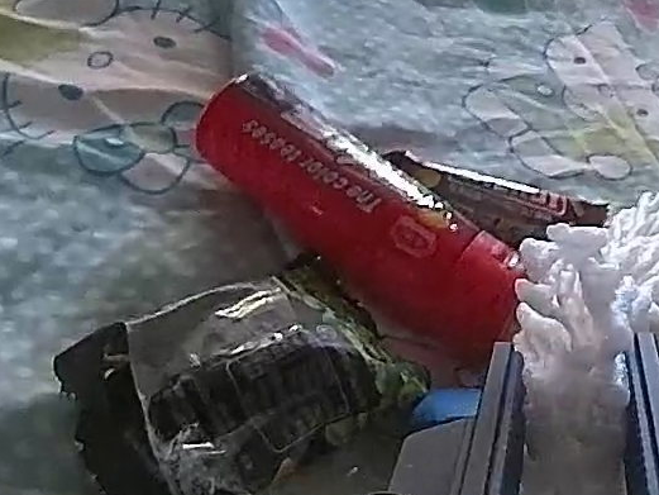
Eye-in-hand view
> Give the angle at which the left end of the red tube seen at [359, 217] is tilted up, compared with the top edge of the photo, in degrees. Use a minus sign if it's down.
38
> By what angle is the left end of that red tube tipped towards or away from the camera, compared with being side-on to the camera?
away by 12°
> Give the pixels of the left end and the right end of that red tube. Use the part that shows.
[211, 99] and [510, 330]
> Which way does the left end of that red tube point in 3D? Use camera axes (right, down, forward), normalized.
[-0.78, -0.60, 0.21]
